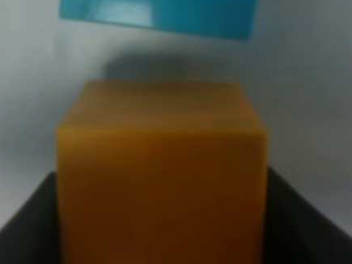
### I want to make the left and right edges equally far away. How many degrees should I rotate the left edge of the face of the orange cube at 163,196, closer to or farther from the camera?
Turn it farther from the camera by 2°

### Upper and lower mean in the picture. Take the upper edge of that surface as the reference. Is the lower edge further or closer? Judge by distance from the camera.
Further

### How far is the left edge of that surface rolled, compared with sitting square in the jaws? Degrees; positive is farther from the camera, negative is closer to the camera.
3

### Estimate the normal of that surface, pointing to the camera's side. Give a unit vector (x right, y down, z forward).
x=0.05, y=0.38, z=-0.92

